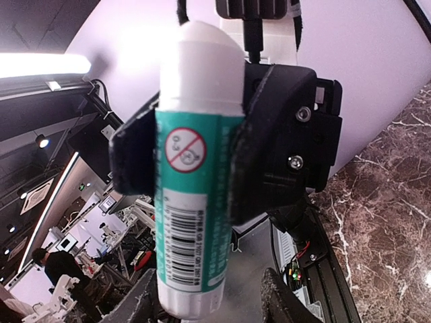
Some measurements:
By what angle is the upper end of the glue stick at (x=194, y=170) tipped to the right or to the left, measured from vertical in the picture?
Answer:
right by 4 degrees
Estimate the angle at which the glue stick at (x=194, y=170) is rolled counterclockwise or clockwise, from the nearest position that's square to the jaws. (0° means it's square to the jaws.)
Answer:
CW by 5 degrees
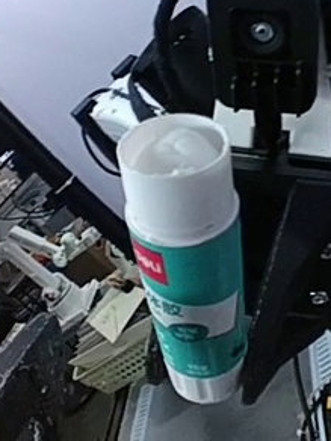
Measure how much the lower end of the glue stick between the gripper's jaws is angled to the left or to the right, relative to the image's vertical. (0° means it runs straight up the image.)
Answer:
right by 10 degrees
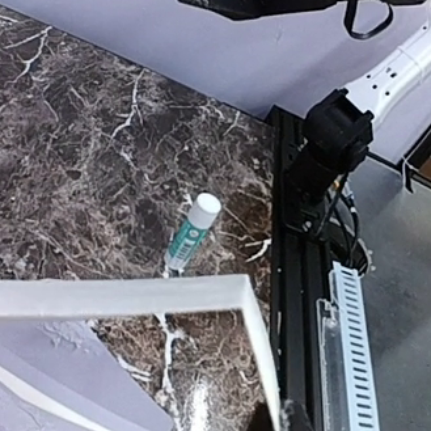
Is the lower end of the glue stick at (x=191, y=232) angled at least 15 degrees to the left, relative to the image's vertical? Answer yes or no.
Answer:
yes
